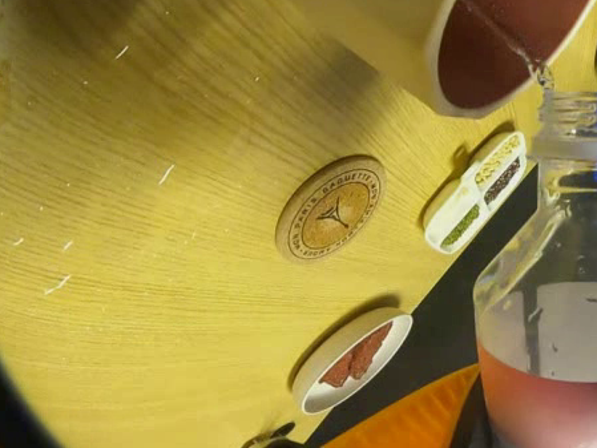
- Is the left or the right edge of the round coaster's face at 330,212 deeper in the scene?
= the right edge
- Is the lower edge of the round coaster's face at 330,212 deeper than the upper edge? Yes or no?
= yes
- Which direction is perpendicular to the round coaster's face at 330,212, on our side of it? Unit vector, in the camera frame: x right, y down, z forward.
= x=0.55, y=0.57, z=-0.61
